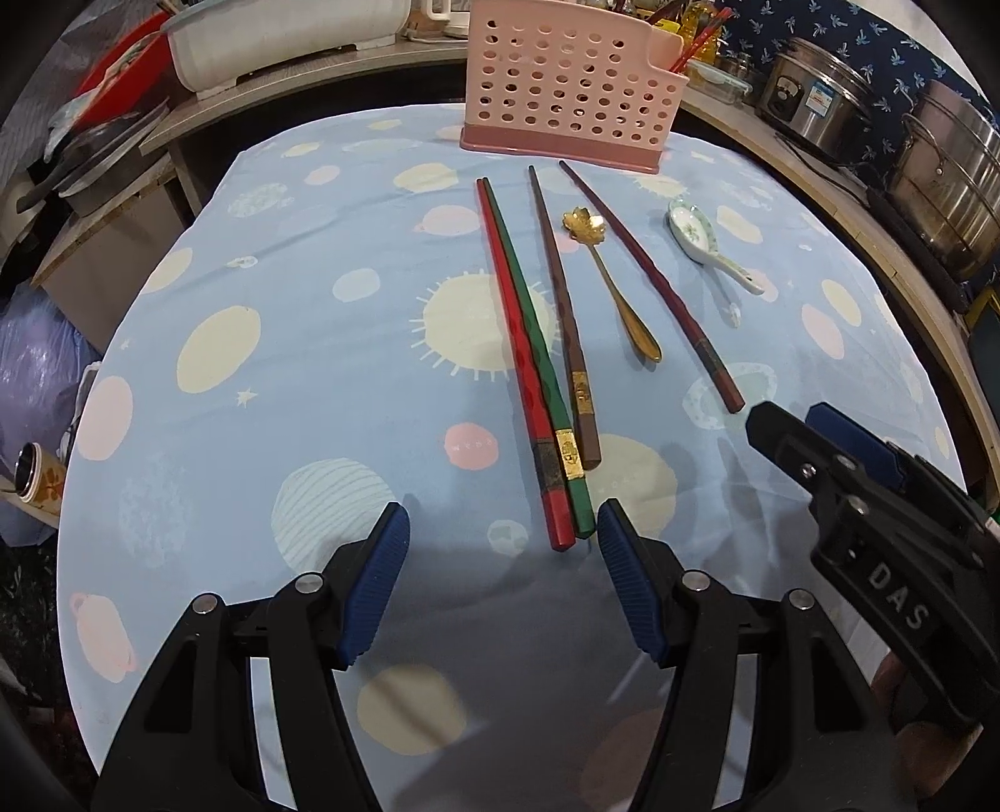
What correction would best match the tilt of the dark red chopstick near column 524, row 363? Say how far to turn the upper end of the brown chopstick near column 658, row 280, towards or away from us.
Turn it away from us by 5°
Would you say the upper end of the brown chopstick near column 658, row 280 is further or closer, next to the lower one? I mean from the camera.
Further
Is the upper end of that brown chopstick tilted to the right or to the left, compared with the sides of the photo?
To the left
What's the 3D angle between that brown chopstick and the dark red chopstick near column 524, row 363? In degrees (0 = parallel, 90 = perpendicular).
6°
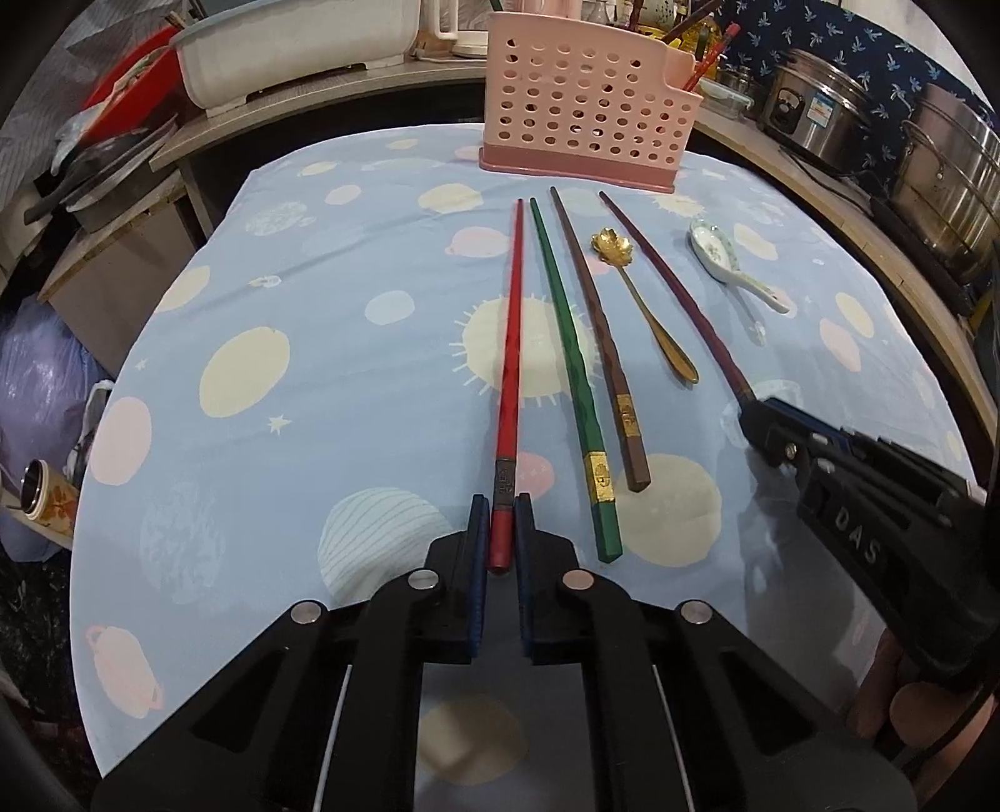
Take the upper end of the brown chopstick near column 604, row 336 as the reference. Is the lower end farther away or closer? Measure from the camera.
Closer
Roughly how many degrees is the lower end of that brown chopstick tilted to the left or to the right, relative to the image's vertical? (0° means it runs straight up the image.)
To the right by 16°
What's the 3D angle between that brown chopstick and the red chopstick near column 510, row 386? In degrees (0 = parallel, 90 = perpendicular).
6°
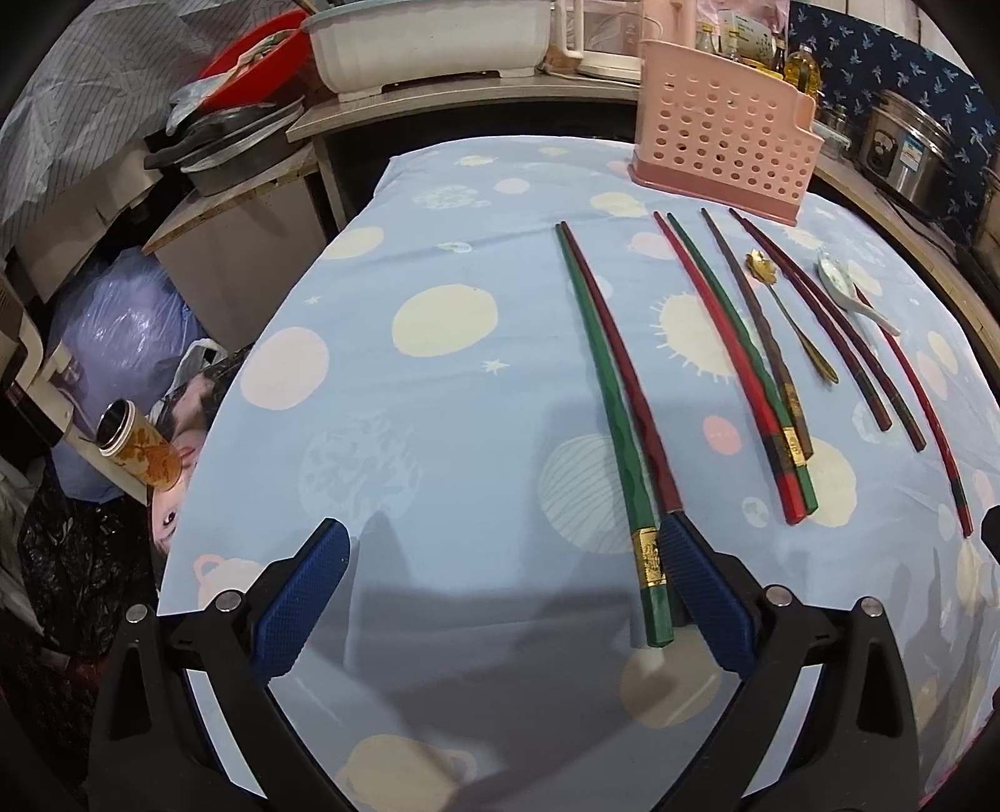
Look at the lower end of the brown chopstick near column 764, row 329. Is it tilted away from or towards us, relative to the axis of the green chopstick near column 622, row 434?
Towards us
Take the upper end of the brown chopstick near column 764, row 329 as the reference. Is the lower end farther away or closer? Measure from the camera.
Closer
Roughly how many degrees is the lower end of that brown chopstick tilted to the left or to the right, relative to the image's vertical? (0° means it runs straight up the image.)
To the right by 23°
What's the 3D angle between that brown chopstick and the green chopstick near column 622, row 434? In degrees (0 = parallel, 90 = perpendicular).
12°
